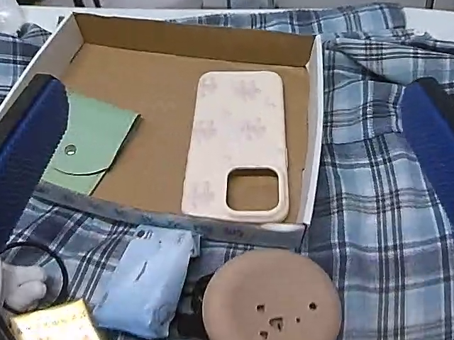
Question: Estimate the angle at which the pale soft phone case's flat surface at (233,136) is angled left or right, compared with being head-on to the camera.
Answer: Left by 4 degrees

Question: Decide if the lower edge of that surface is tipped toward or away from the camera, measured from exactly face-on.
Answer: Toward

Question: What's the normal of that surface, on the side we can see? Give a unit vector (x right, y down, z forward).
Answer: [-0.07, -0.54, -0.84]

